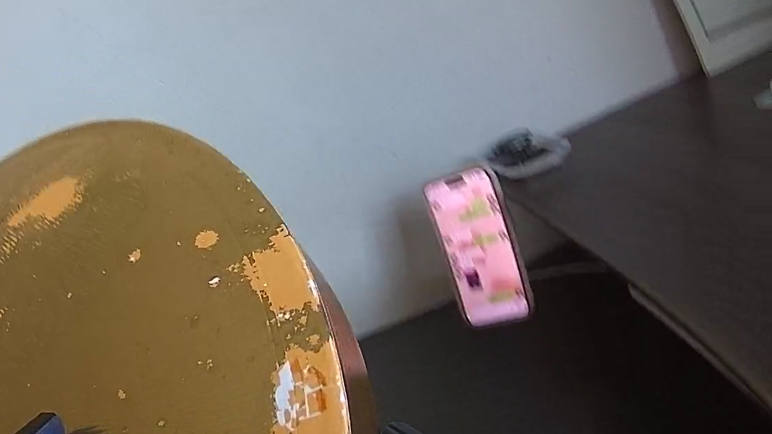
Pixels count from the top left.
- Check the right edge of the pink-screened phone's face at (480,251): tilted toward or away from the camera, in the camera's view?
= Toward.
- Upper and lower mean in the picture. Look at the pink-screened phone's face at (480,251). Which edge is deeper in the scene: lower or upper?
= Lower.
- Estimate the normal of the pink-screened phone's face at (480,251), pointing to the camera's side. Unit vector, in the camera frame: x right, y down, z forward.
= (-0.40, 0.20, -0.90)
